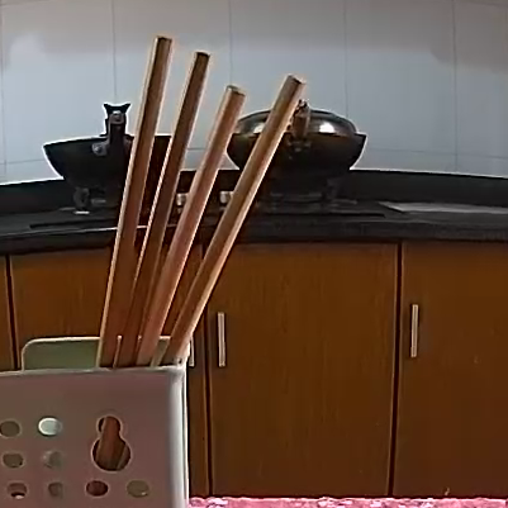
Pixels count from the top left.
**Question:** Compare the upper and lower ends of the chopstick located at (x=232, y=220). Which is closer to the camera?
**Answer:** The upper end.

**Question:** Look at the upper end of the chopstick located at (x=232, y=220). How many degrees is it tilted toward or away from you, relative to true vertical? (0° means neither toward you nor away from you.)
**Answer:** 6° toward me.

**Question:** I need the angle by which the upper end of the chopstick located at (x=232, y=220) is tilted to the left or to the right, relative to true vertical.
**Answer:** 24° to the right.

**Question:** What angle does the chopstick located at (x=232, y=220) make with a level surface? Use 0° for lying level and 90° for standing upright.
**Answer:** 65°.

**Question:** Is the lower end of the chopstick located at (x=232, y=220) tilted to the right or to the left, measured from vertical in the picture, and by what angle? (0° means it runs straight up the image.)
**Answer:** 24° to the left.

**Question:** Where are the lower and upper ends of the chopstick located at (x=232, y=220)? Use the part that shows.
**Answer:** (x=169, y=364) and (x=298, y=78)

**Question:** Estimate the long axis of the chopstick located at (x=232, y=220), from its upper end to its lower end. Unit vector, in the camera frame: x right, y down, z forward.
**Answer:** (-0.41, 0.90, 0.17)

